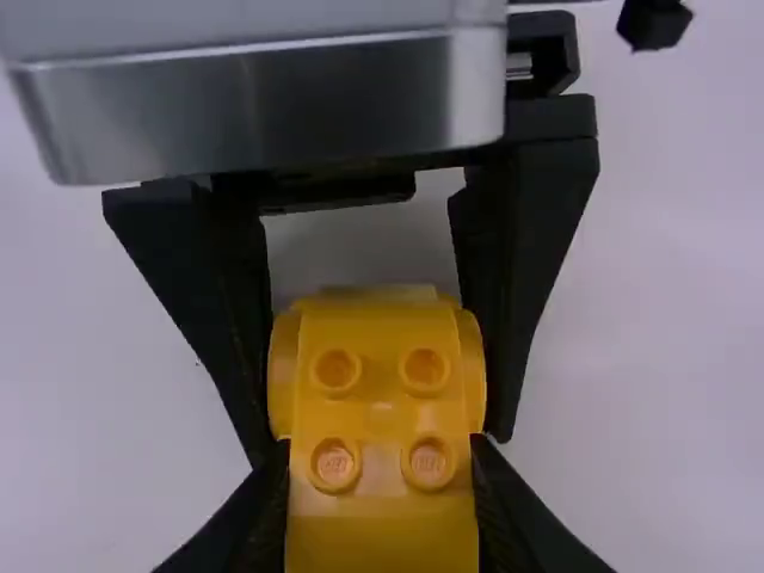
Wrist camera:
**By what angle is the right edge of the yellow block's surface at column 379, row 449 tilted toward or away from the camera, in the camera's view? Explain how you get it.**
Normal (right, down, forward): [0.03, -0.44, -0.90]
Result: 1 degree away.

